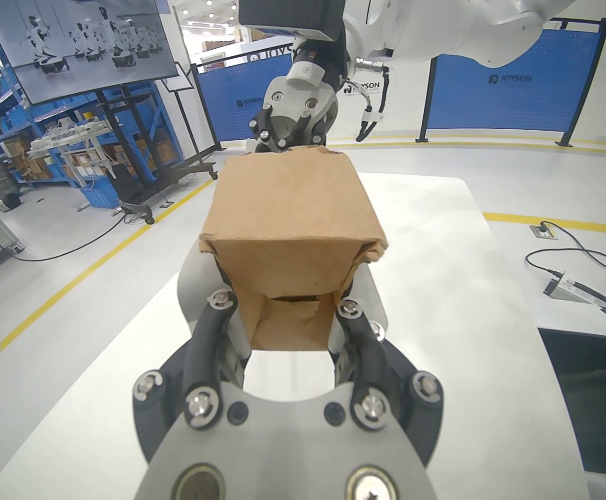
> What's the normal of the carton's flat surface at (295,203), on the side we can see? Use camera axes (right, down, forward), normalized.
(0.03, -0.66, -0.75)
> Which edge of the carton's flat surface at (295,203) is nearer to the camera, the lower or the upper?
Lower.
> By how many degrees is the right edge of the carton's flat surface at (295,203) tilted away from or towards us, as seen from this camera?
1° away.
